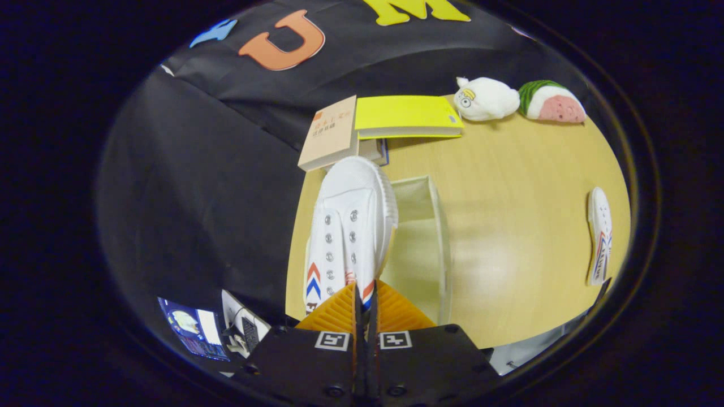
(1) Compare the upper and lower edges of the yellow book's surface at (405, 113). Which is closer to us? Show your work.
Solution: Normal (right, down, forward): [-0.16, -0.37, -0.91]
Result: lower
